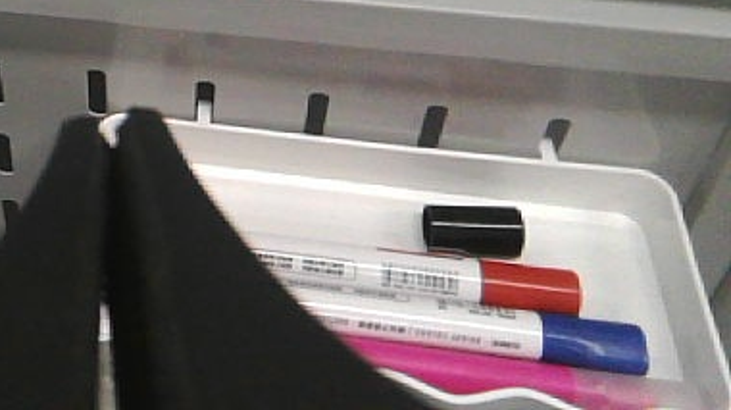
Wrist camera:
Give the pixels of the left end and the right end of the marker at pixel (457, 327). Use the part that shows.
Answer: (288, 303) and (647, 351)
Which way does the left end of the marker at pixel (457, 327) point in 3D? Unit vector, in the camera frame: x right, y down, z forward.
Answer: (-0.99, -0.08, -0.11)
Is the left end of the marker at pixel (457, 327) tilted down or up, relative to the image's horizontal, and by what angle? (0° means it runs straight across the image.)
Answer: up by 8 degrees
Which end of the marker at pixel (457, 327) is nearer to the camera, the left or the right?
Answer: left
